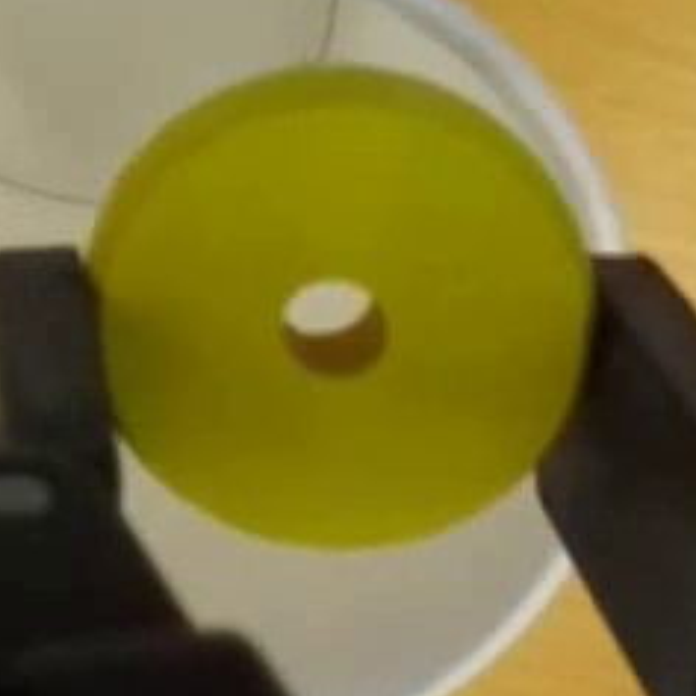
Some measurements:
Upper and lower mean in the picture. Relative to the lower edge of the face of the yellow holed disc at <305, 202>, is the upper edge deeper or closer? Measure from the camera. closer
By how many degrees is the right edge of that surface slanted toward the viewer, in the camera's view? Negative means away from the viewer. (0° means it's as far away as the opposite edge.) -4
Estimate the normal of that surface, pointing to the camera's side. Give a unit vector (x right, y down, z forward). (0.08, 0.31, -0.95)
